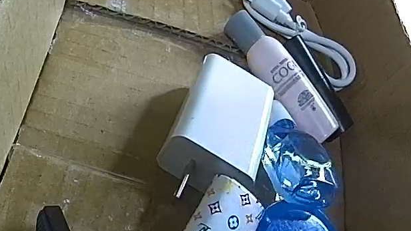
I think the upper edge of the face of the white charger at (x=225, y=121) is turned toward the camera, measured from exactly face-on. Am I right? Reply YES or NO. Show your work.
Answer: Normal (right, down, forward): [0.42, -0.55, -0.72]
Result: NO
